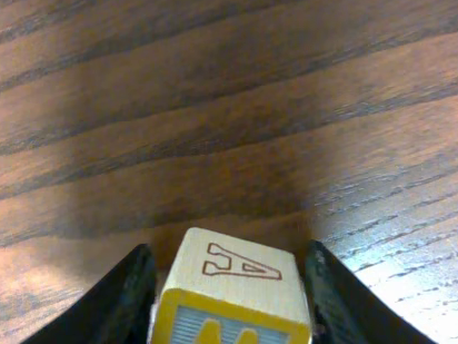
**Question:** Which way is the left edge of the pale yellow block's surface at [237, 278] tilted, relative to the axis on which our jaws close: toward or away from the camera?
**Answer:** toward

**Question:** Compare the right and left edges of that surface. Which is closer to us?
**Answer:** left

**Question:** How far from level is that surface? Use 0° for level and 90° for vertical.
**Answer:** 85 deg

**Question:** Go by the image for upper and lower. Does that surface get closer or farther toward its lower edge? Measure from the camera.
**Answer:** closer

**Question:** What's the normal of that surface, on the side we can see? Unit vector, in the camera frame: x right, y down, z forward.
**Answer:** x=0.23, y=-0.92, z=-0.32

